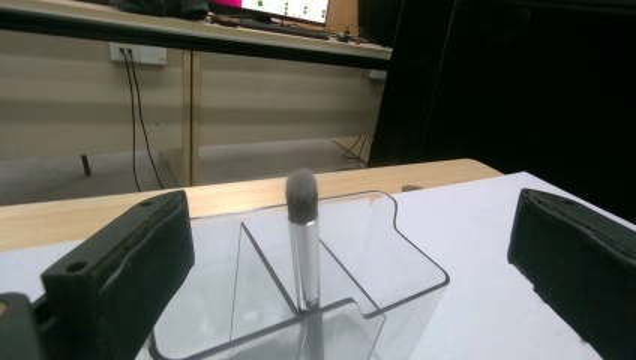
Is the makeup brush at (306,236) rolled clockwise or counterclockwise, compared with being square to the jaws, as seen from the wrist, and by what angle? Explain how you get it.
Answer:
Ends: lower (311,308); upper (302,170)
Axis, upper to lower (right, down, forward): x=0.02, y=0.76, z=0.65
Fingers: x=0.00, y=-0.30, z=0.95
Result: counterclockwise by 1 degree
